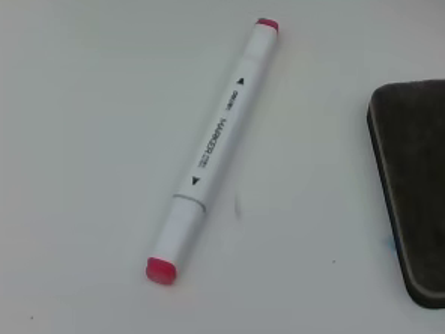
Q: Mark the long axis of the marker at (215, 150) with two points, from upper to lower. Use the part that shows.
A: (272, 21) and (156, 282)
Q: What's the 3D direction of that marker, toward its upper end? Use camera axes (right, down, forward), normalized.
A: [0.35, -0.79, 0.50]
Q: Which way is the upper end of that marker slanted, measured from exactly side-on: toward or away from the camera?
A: away from the camera
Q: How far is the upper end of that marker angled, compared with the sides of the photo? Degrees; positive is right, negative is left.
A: 24
